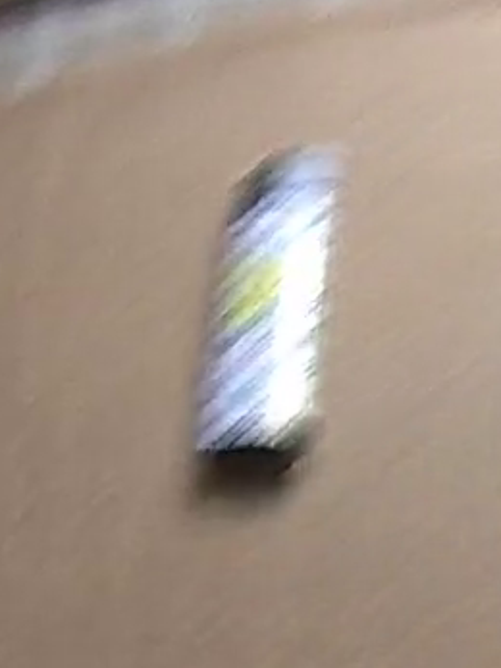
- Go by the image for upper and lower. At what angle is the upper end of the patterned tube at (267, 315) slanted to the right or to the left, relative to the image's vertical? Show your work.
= Ends: upper (297, 146); lower (245, 485)
Result: right by 9°
